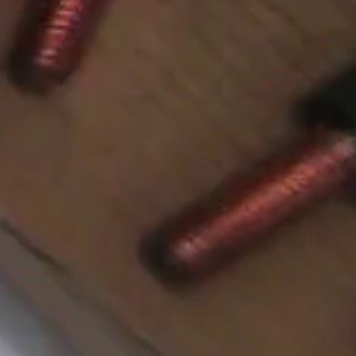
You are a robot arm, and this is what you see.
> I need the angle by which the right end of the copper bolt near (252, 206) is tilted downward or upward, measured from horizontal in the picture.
35° up
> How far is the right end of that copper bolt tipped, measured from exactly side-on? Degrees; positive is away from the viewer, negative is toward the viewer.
15
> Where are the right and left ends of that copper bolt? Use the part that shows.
(353, 134) and (156, 273)
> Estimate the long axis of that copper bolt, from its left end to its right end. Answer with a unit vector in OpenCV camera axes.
(0.76, -0.61, 0.23)
